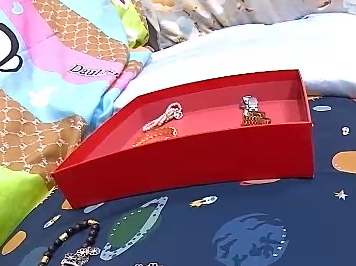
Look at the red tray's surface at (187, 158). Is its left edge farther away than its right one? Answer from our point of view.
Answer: Yes
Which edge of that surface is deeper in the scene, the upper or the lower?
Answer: Lower
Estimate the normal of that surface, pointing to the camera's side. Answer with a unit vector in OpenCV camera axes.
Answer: [-0.25, 0.42, -0.87]
